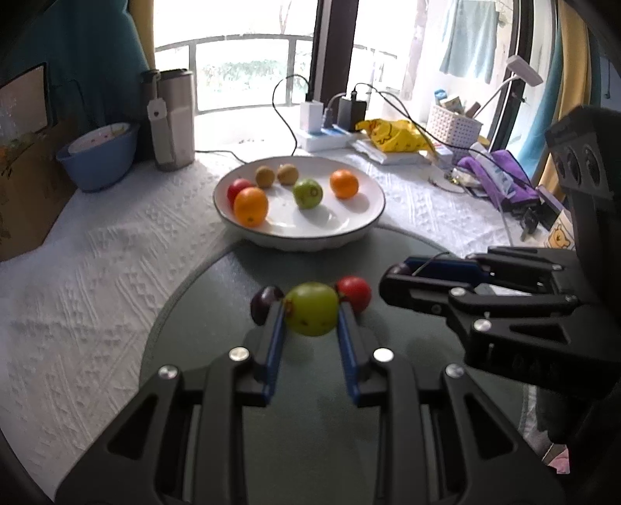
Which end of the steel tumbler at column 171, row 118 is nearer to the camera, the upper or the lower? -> the upper end
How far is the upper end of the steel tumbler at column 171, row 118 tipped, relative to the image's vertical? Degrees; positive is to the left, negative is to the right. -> 7
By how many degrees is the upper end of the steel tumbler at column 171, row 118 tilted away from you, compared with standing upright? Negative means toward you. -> 0
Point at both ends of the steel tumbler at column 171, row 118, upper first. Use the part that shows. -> column 168, row 66 and column 180, row 169
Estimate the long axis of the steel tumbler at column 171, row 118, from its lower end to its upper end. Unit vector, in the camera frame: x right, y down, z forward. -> x=0.10, y=-0.70, z=-0.71
